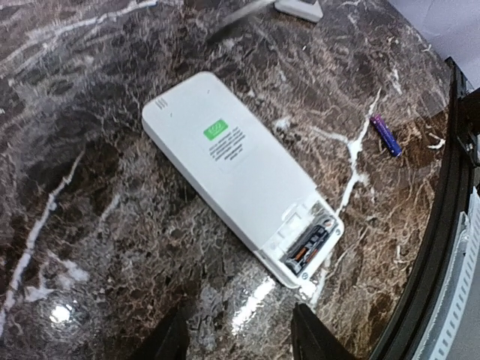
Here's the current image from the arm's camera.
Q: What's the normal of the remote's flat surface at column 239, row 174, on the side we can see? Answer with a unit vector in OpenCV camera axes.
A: x=0.32, y=-0.26, z=-0.91
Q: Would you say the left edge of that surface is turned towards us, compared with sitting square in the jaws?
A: yes
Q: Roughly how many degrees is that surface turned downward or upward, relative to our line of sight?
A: up by 17°
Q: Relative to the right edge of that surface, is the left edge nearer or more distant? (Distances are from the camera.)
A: nearer
